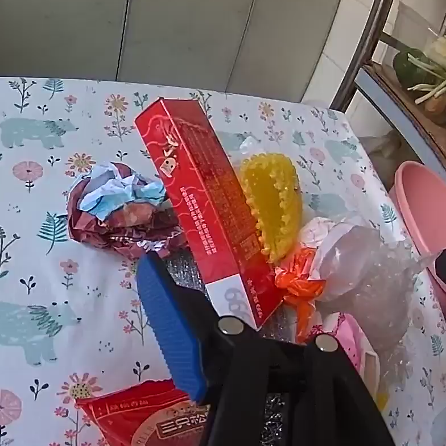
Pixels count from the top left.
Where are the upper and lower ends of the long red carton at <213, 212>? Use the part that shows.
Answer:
<159, 99> and <255, 330>
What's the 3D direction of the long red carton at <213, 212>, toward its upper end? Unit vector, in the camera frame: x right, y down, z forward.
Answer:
[-0.40, -0.92, 0.00]
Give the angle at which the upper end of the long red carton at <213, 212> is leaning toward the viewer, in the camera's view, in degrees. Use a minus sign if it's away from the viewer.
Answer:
-2
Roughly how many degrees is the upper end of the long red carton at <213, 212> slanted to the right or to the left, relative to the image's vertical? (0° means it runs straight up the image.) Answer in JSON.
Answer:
{"direction": "left", "degrees": 23}
